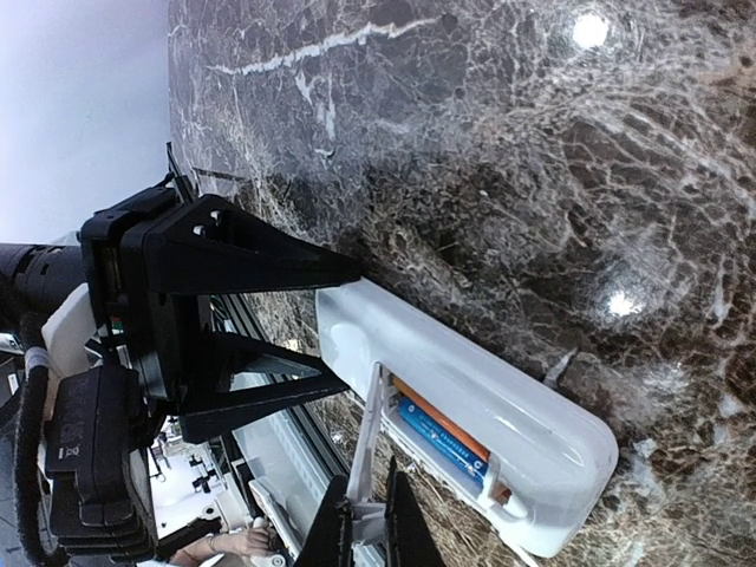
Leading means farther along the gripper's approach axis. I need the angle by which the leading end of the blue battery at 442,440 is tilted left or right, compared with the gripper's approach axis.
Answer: left by 31°
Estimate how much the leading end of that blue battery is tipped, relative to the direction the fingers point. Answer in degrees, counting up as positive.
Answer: -5
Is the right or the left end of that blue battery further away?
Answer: the left end
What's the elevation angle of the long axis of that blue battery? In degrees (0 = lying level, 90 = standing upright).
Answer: 3°
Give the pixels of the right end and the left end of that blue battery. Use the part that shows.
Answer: 487,478 and 398,402
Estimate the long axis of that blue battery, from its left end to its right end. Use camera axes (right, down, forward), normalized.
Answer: x=0.53, y=0.30, z=-0.79
